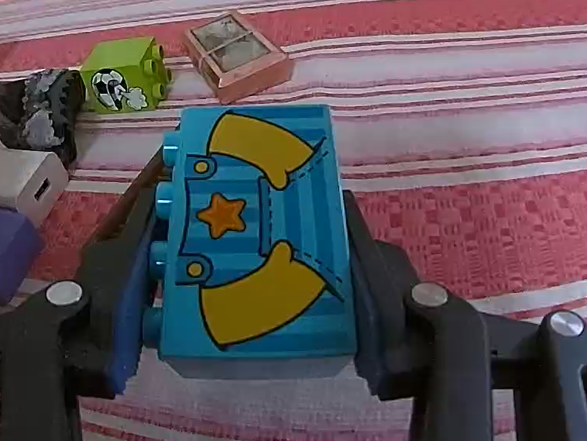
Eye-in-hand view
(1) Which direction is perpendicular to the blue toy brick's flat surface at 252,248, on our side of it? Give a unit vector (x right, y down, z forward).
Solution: x=0.04, y=-0.47, z=-0.88
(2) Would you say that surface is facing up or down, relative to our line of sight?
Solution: Up.
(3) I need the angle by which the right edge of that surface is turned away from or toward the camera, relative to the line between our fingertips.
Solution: 3 degrees toward.
